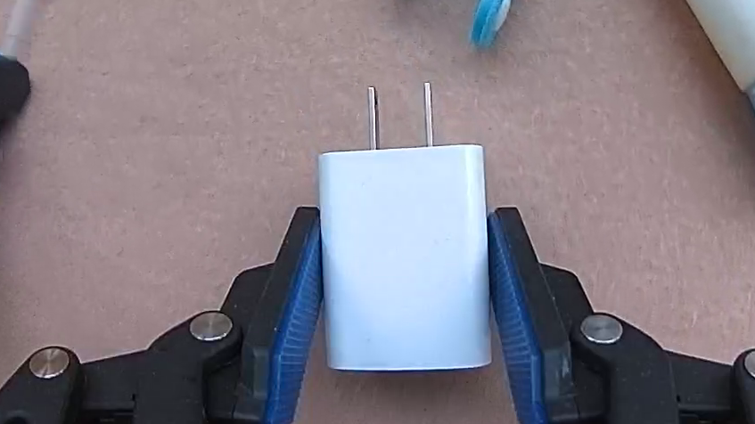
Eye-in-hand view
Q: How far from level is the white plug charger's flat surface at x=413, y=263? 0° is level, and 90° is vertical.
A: 5 deg.
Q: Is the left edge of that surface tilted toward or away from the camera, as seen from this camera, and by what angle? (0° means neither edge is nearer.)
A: Away by 5 deg.
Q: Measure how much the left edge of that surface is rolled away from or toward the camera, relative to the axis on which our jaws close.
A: Away by 6 deg.
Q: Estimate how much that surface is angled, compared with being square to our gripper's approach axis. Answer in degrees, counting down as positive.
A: -29
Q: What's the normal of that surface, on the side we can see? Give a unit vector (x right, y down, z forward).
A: [-0.15, -0.01, -0.99]
